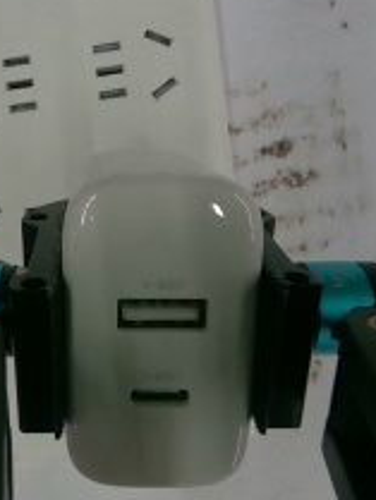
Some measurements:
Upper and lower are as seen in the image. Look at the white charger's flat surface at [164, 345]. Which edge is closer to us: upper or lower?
Upper.

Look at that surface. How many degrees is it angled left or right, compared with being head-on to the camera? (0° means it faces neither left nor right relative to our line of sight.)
Right by 6 degrees.

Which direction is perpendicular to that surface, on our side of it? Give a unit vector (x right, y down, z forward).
x=0.15, y=0.28, z=-0.95

